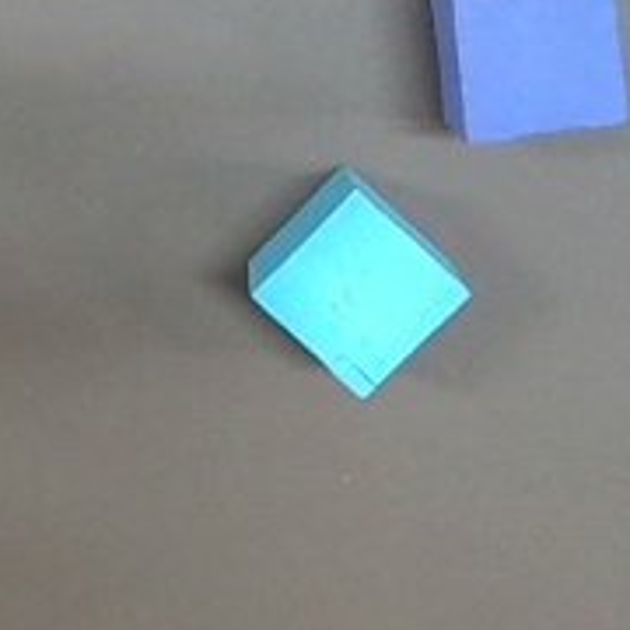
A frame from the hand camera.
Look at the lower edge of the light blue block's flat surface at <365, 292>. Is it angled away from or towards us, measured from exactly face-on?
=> Away.
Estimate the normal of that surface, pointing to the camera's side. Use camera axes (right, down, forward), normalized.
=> (0.06, 0.26, -0.96)
